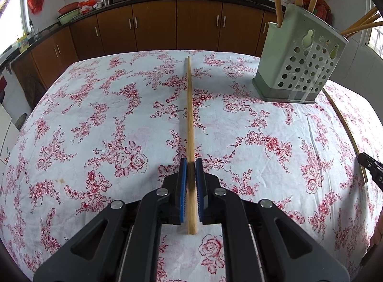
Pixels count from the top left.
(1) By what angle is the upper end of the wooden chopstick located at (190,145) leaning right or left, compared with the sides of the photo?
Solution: Left by 1°.
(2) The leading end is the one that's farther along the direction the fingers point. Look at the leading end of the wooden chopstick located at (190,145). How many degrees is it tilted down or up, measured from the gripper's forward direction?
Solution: Up by 36°.
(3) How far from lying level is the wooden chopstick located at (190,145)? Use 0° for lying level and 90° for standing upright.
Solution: 1°.
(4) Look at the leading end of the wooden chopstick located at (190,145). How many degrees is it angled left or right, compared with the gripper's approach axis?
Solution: Left by 1°.
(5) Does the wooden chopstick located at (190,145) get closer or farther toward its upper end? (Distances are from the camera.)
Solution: Farther.
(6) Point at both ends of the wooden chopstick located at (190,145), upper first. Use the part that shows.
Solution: (189,56) and (192,234)
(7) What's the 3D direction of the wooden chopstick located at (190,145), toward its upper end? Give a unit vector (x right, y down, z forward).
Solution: x=-0.02, y=-0.84, z=0.55
